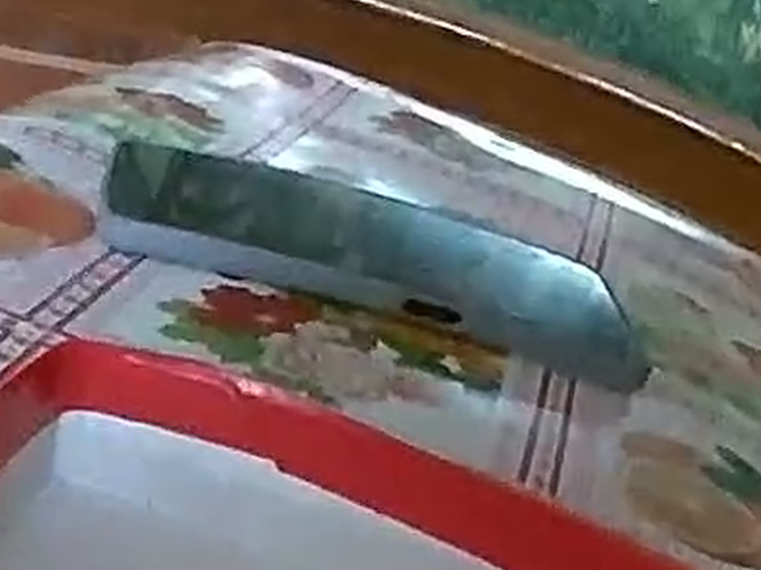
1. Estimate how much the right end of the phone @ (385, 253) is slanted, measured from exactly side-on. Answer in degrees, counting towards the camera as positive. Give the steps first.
Ends: right (657, 352); left (106, 184)
Axis, left to right (right, down, forward): [0.94, 0.29, 0.19]
Result: -11
